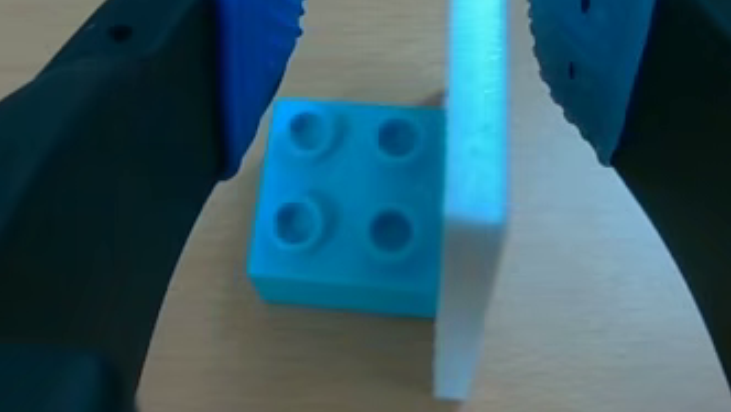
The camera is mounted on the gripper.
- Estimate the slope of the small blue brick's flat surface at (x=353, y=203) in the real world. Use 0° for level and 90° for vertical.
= 5°.
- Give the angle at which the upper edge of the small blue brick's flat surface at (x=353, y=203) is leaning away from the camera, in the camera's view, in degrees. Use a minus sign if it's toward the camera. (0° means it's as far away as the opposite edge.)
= 14
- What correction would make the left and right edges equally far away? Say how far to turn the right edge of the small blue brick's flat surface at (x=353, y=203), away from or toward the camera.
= Turn it 5° away from the camera.
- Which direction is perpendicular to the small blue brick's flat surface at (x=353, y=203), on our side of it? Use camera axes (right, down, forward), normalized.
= (-0.08, -0.24, -0.97)
